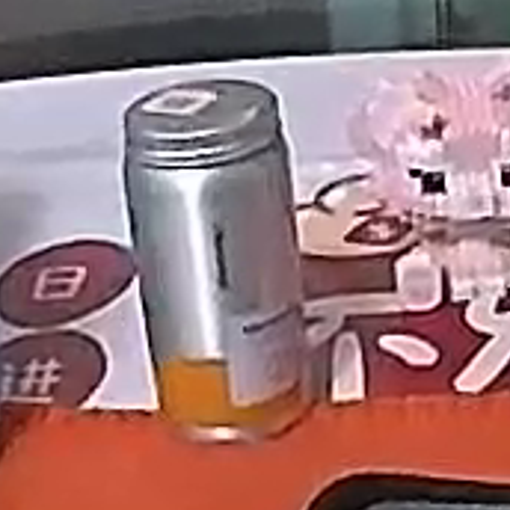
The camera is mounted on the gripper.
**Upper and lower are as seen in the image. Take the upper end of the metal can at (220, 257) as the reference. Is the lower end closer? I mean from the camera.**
no

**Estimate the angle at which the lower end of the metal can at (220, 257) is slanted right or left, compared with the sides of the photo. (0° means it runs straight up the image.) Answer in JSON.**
{"direction": "right", "degrees": 7}

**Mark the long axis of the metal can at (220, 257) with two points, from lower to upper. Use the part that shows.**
(244, 437) and (197, 77)

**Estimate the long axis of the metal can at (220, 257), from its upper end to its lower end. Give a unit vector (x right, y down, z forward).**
(0.12, 0.93, 0.36)

